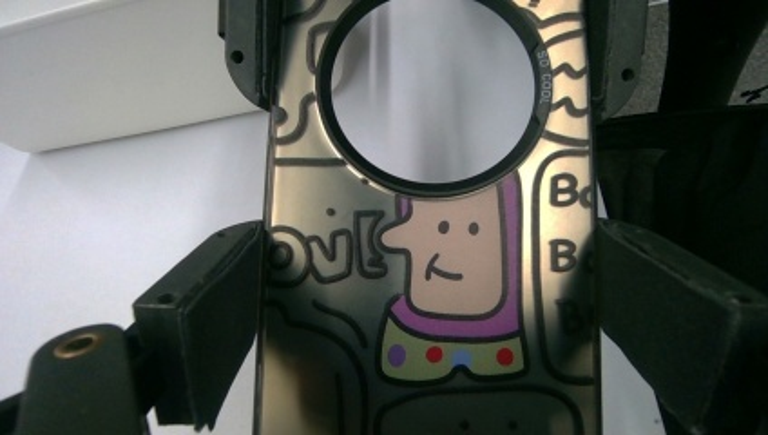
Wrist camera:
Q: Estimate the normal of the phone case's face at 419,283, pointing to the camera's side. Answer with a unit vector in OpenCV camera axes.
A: (-0.03, -0.08, -1.00)
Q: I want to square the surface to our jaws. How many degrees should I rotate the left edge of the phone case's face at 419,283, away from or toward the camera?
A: turn it 2° toward the camera
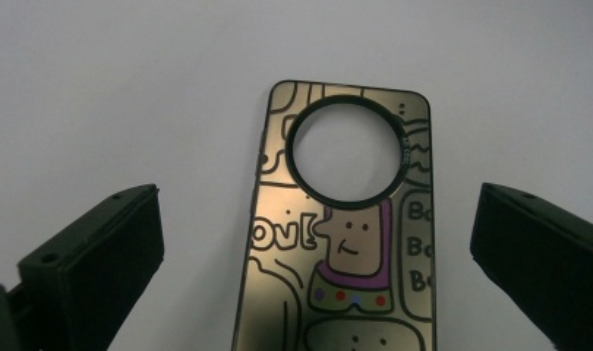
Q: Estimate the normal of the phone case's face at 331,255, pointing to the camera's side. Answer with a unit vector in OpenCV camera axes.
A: (0.03, -0.29, -0.96)
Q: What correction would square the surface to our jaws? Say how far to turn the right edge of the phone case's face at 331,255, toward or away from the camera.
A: turn it 1° away from the camera
